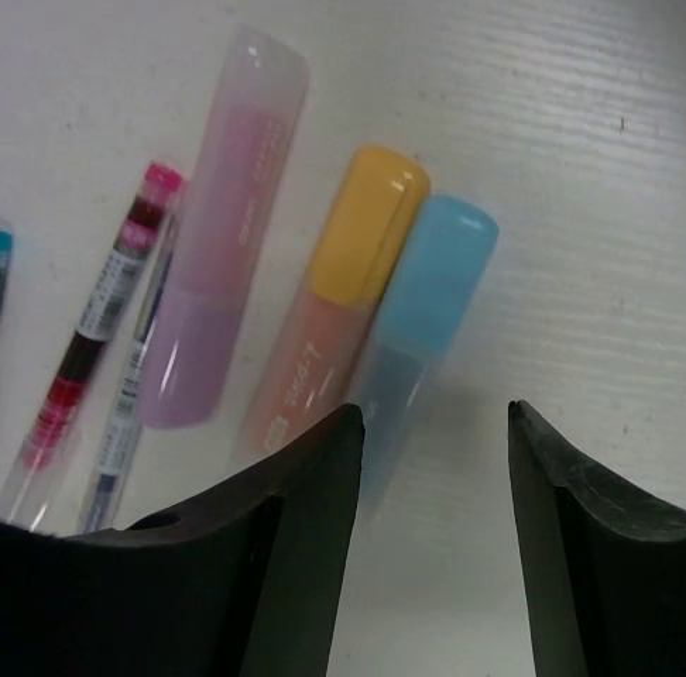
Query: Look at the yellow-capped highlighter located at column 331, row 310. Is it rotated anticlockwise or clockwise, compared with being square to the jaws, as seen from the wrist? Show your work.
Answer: Ends: upper column 403, row 155; lower column 258, row 468
Axis, lower to upper (right, down, forward): x=0.39, y=-0.83, z=-0.40
Fingers: x=0.12, y=-0.76, z=0.64
Result: Clockwise.
